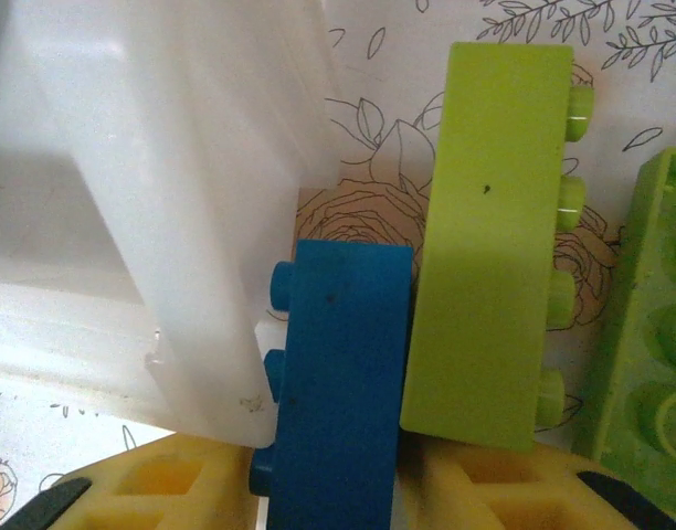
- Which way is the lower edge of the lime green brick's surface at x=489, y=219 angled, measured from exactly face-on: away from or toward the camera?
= toward
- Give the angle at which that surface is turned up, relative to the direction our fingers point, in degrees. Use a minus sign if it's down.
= 35
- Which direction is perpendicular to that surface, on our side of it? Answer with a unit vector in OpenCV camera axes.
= (-0.14, -0.17, -0.98)
